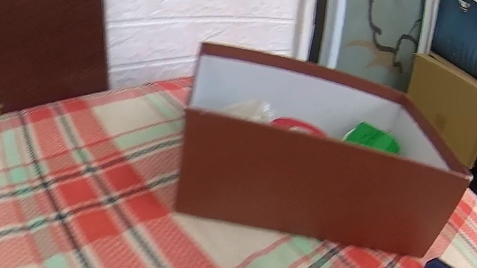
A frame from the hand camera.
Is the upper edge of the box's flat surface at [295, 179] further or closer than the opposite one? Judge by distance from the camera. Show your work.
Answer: Normal (right, down, forward): x=-0.01, y=0.53, z=-0.85
Result: Closer.
